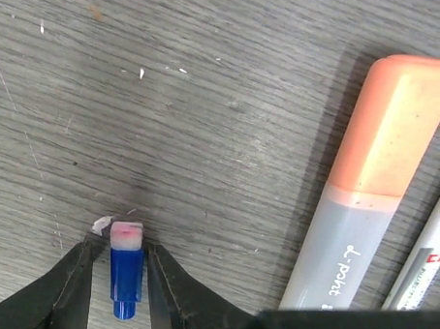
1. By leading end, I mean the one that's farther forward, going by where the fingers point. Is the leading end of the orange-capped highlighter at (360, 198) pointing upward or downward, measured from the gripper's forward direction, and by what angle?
Upward by 65 degrees
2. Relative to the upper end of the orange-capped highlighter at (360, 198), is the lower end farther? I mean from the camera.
Yep
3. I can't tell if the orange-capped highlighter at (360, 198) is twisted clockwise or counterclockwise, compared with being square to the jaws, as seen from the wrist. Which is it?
Clockwise
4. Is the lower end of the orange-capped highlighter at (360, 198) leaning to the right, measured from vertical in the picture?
Nope
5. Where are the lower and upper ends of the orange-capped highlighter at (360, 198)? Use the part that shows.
(306, 320) and (423, 57)
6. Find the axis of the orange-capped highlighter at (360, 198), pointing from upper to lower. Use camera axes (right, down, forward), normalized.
x=-0.22, y=0.93, z=0.28
